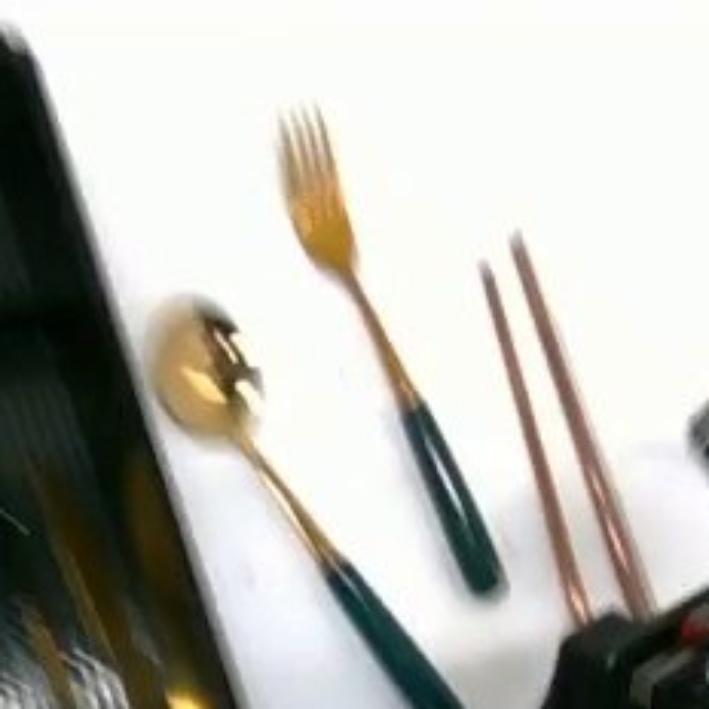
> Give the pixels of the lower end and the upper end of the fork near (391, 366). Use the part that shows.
(494, 592) and (278, 120)
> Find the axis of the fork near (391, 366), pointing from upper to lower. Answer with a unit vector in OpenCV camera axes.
(0.43, 0.88, -0.20)
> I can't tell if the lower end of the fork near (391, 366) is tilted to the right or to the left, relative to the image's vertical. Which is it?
Right.
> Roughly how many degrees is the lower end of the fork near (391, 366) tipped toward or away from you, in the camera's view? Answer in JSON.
{"direction": "toward", "degrees": 10}
